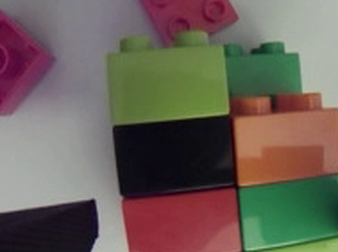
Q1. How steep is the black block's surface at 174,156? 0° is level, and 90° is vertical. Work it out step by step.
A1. Normal (right, down, forward): [0.03, 0.02, -1.00]
Up: [0.02, 0.05, -1.00]
Result: 2°

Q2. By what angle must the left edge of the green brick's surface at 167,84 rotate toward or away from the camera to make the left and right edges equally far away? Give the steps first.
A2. Normal (right, down, forward): [0.03, 0.04, -1.00]
Result: Turn it away from the camera by 2°

